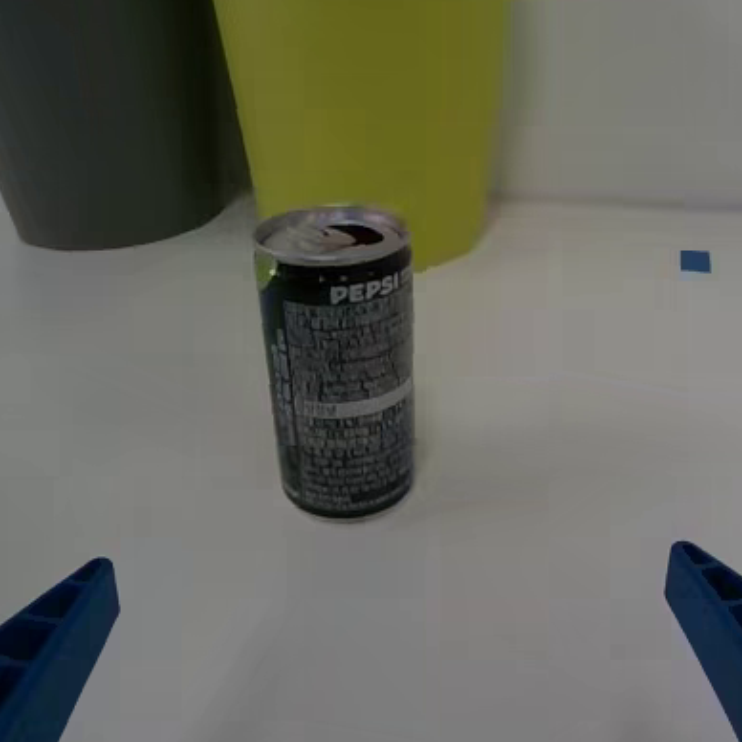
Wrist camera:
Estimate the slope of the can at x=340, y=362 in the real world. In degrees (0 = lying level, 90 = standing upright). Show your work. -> Ends: upper x=329, y=207; lower x=350, y=517
Axis, lower to upper (right, down, forward): (-0.04, -0.88, -0.47)
Up: (-0.04, -0.87, -0.49)
Result: 89 deg
